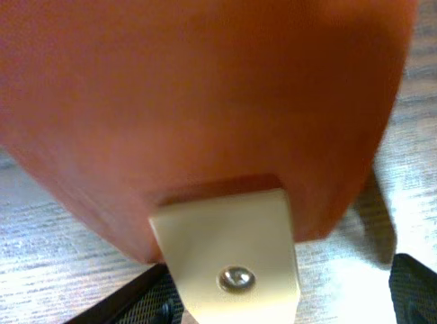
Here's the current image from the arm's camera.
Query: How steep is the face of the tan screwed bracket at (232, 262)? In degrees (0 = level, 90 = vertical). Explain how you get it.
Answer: Normal (right, down, forward): x=-0.16, y=0.39, z=-0.91
Up: x=-0.16, y=0.38, z=-0.91
Result: 0 degrees
